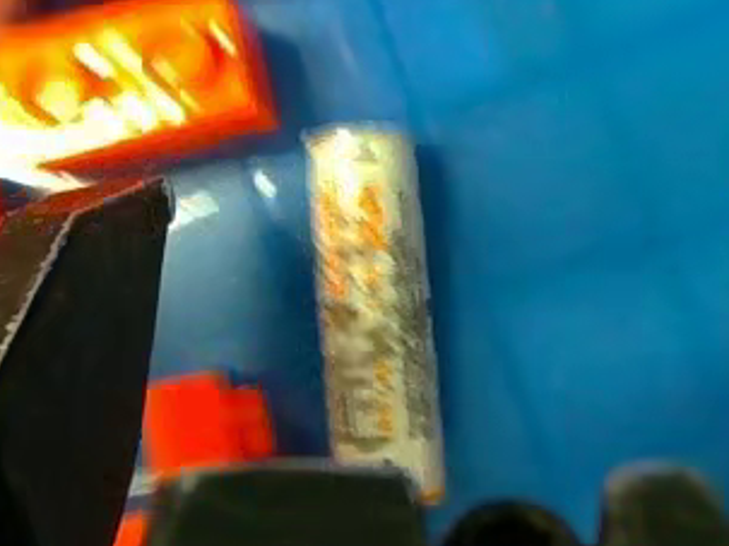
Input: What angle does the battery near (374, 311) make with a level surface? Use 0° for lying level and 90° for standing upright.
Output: 4 degrees
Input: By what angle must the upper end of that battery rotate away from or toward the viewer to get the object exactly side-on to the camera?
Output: turn it away from the viewer by 4 degrees
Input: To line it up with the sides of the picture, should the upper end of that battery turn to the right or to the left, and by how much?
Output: turn it right by 6 degrees
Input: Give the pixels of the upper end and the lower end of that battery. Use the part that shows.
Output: (354, 124) and (394, 506)
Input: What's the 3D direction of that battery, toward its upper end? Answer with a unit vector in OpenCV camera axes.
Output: (-0.10, -0.99, -0.02)
